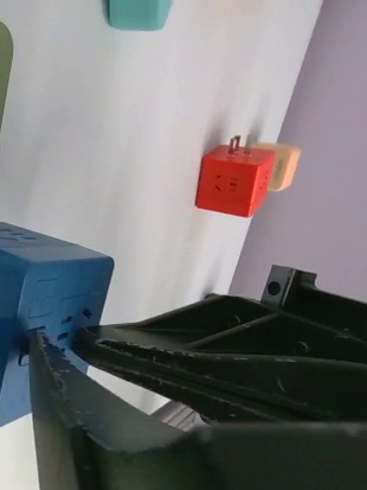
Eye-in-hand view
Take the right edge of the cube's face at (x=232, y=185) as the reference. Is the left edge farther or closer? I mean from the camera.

Farther

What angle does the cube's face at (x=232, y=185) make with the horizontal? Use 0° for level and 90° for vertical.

84°

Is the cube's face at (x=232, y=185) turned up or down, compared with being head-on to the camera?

Down

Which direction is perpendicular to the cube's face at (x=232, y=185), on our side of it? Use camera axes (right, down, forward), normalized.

x=-0.28, y=0.41, z=-0.87

